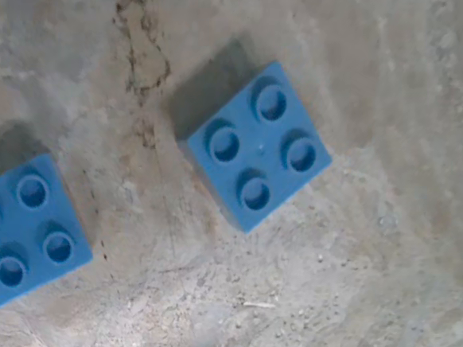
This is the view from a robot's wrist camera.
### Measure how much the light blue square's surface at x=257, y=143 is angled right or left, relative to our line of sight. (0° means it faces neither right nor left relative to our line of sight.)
13 deg right.

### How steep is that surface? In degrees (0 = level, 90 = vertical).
2 deg.

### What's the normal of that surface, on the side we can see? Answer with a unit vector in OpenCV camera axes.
(0.19, 0.04, -0.98)

